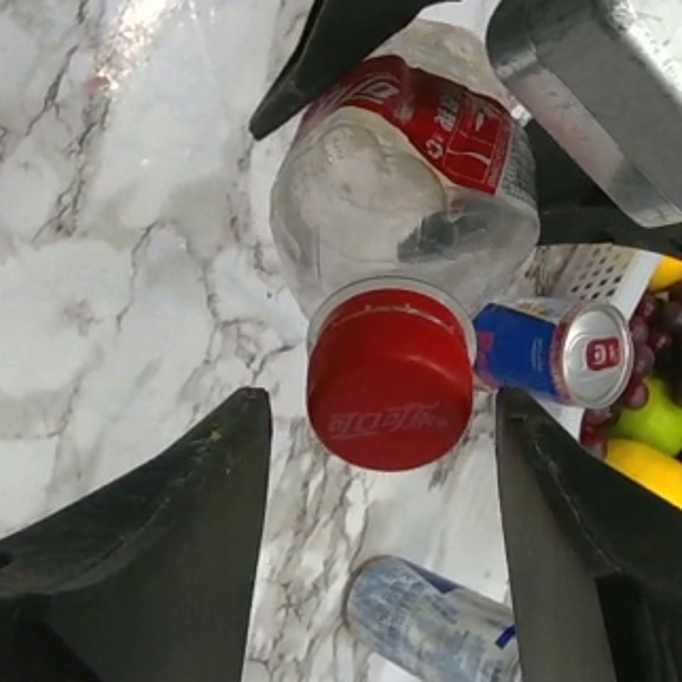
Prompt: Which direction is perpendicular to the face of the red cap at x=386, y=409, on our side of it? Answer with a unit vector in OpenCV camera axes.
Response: x=-0.06, y=0.62, z=-0.78

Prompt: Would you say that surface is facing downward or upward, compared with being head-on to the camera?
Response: downward

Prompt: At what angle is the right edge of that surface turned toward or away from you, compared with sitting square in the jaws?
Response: 0 degrees

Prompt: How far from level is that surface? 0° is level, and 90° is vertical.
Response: 48 degrees

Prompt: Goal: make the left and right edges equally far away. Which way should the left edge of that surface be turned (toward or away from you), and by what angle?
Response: turn it toward me by 1 degree

